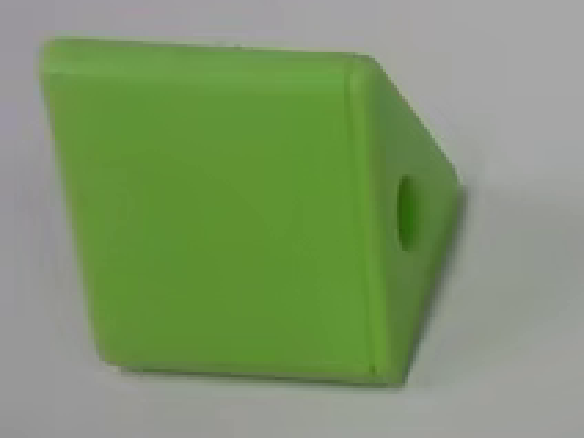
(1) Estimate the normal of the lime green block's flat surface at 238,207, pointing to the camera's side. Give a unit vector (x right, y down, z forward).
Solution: [-0.29, 0.37, -0.88]
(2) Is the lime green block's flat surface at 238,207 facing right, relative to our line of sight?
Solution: No.
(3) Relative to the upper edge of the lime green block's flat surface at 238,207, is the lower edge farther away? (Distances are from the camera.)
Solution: Yes.
